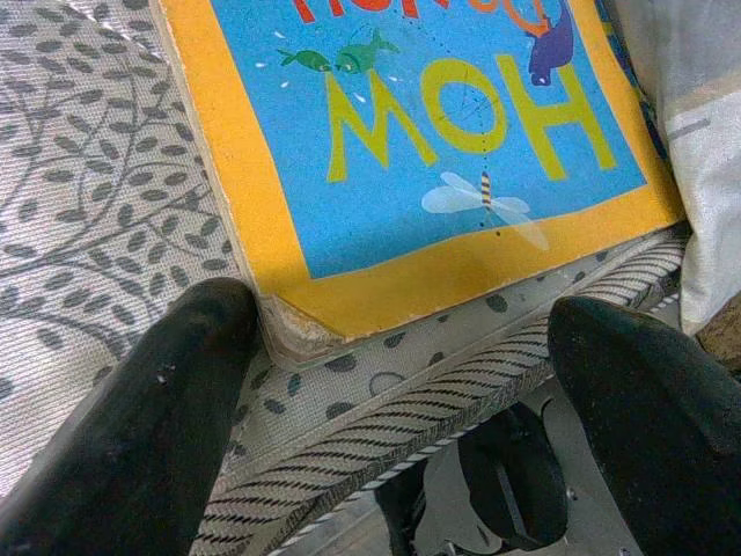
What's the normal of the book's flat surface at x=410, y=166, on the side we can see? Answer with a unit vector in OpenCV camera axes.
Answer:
[0.38, -0.21, -0.90]
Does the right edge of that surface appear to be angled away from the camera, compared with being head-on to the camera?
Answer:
yes
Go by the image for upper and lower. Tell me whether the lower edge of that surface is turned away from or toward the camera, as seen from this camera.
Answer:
toward
